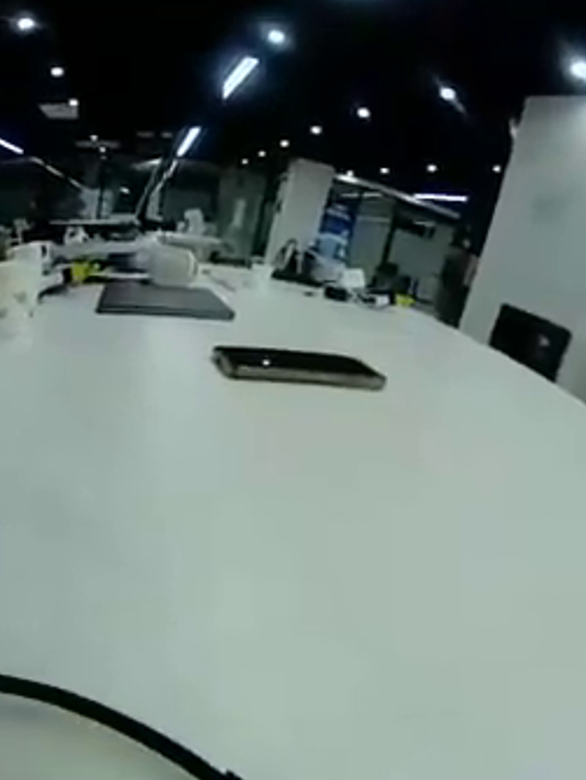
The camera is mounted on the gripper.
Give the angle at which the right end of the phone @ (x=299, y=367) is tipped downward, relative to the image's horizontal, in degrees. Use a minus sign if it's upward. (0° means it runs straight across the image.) 5
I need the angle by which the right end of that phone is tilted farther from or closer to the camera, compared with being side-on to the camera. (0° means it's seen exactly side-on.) farther by 24°
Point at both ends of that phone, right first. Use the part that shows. (x=385, y=377) and (x=213, y=361)
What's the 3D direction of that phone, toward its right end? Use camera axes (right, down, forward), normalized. x=0.92, y=0.07, z=0.39
